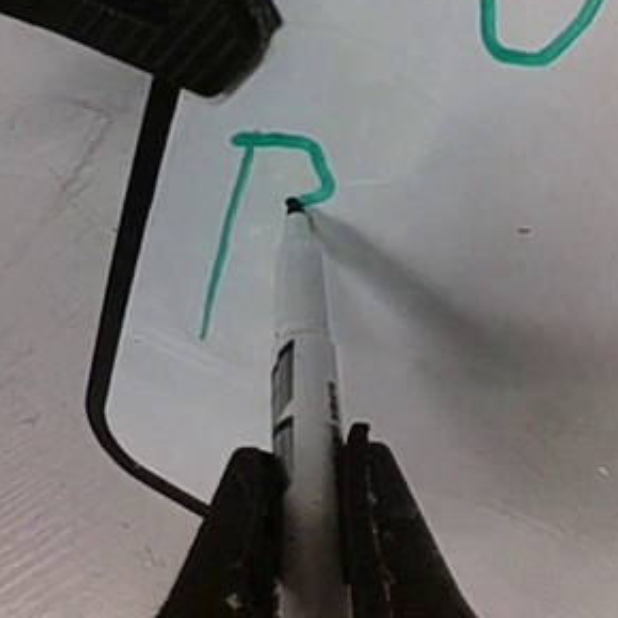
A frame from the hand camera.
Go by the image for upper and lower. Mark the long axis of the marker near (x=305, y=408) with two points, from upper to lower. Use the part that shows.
(x=296, y=199) and (x=315, y=617)
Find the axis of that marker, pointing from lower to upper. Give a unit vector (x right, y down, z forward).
[-0.04, -0.68, 0.73]
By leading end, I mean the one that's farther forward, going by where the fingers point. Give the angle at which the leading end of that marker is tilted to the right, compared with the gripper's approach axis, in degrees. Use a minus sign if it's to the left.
-2
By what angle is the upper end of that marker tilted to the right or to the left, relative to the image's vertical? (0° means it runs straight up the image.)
3 degrees to the left
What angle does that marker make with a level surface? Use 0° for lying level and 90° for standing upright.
27 degrees
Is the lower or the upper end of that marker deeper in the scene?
The upper end
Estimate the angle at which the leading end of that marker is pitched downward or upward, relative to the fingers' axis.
1 degree upward
